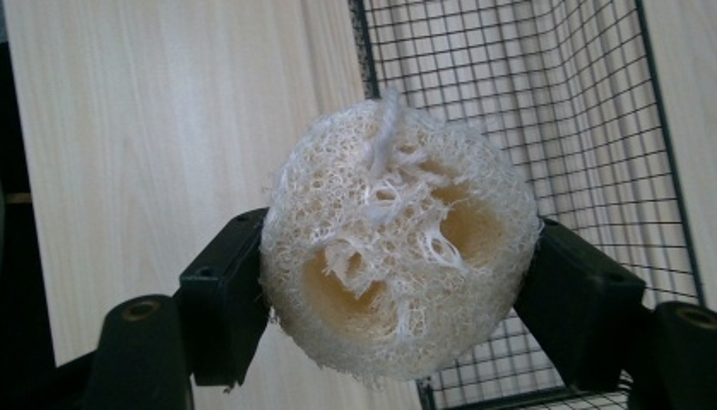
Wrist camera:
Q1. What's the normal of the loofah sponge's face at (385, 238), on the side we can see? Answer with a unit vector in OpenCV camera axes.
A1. x=0.01, y=0.17, z=-0.99

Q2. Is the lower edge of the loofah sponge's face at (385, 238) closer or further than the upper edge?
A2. further

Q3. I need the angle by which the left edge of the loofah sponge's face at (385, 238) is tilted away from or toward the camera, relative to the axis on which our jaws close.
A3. 0 deg

